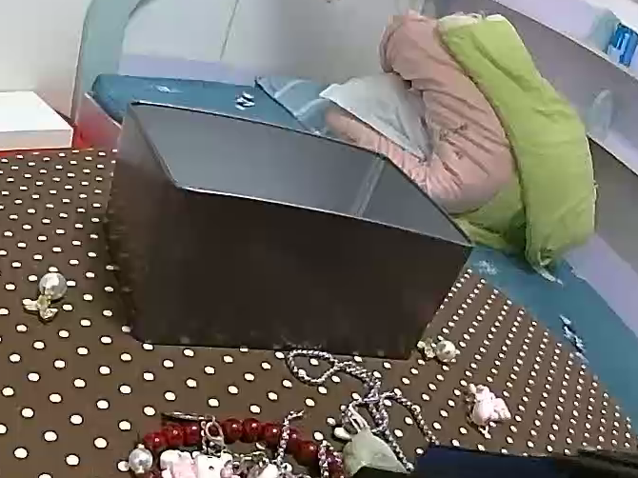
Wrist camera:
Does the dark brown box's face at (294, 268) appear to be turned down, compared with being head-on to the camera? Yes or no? yes
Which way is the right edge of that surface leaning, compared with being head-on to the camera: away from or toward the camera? away from the camera
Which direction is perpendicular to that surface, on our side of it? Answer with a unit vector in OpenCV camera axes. (0.39, 0.53, -0.75)
